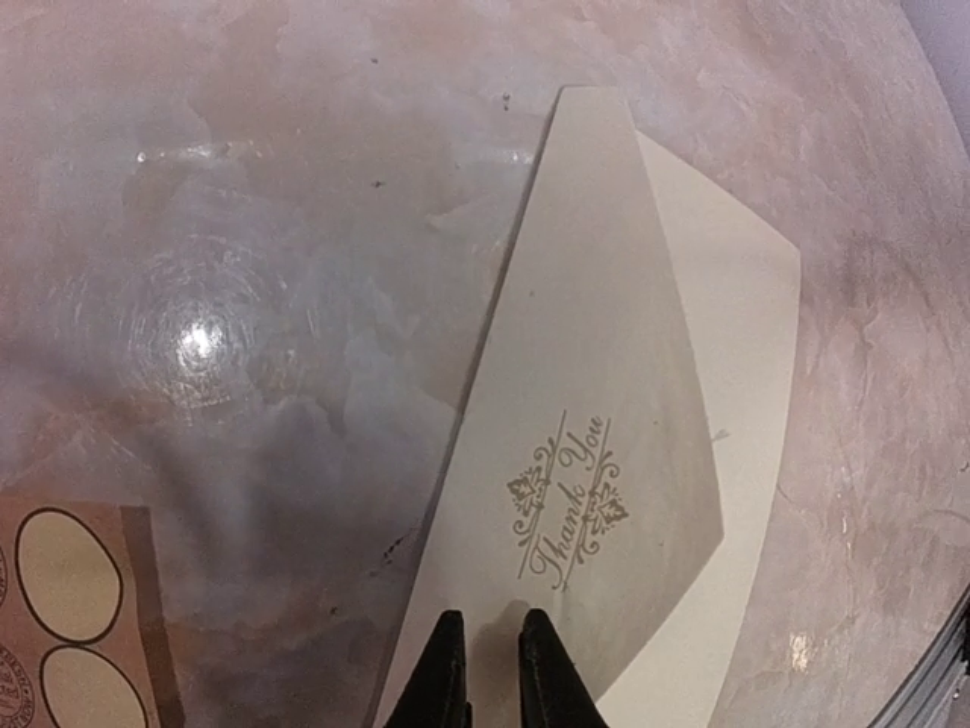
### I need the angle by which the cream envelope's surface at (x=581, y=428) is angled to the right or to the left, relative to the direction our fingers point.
Right by 26 degrees

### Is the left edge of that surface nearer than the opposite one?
Yes

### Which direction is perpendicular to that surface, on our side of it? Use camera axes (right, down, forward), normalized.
x=0.38, y=-0.11, z=-0.92

